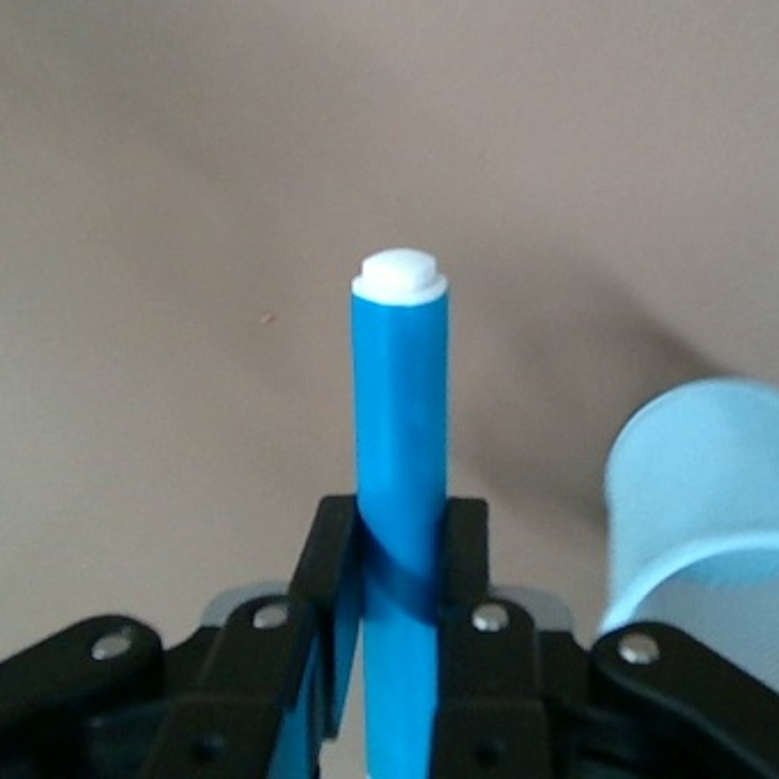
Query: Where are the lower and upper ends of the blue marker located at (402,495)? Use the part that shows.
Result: (397,778) and (406,251)
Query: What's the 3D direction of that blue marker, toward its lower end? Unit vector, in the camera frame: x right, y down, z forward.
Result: [-0.01, 0.90, 0.44]
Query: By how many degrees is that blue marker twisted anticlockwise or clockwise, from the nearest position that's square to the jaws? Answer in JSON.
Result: {"direction": "clockwise", "degrees": 3}
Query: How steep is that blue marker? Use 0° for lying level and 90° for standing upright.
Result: 0 degrees
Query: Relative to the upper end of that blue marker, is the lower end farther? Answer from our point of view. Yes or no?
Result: yes
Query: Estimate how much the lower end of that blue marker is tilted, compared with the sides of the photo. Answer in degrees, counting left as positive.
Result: 1
